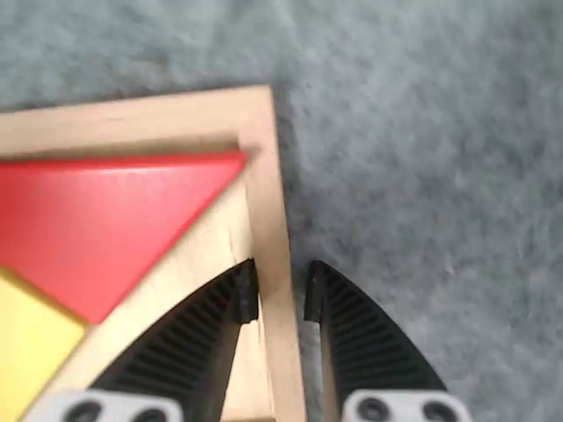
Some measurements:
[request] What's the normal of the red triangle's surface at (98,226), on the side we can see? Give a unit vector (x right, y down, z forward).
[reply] [-0.03, 0.35, -0.94]
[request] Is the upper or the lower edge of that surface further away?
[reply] Lower
